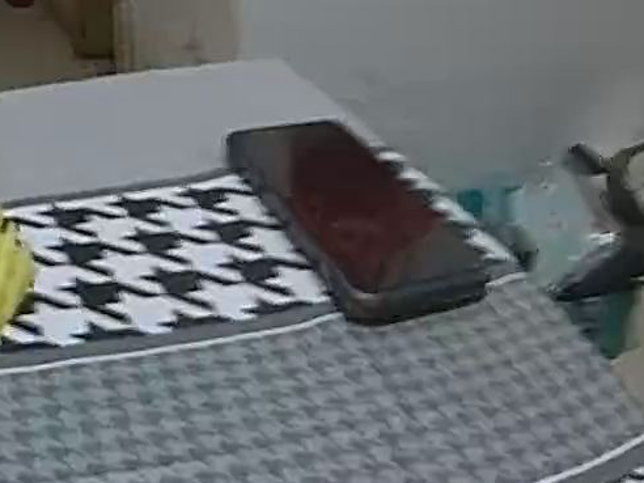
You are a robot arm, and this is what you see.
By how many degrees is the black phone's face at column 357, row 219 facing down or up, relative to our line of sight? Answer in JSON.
{"direction": "up", "degrees": 60}
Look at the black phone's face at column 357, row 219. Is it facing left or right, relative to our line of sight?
right
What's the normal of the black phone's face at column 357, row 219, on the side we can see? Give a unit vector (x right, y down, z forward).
(0.09, -0.85, -0.52)
